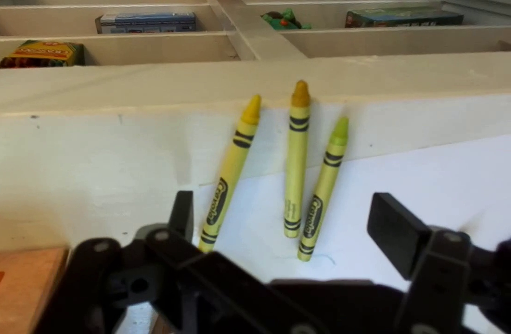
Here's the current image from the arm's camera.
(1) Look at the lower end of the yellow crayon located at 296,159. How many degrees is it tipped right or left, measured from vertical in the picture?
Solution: left by 4°
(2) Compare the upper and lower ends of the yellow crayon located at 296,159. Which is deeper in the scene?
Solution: the lower end
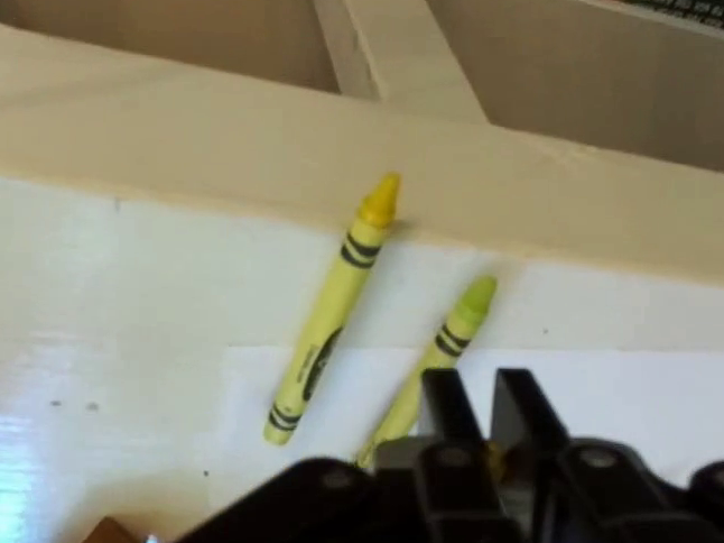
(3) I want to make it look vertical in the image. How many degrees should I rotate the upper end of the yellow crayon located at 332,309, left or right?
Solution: turn it left by 25°
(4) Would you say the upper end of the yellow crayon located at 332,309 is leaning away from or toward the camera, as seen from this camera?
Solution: toward the camera
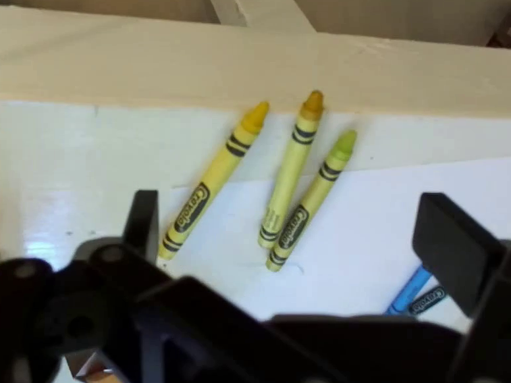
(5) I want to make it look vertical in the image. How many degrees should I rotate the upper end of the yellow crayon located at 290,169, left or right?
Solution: turn it left by 19°
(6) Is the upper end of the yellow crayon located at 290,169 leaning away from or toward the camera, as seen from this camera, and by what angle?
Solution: toward the camera by 44°
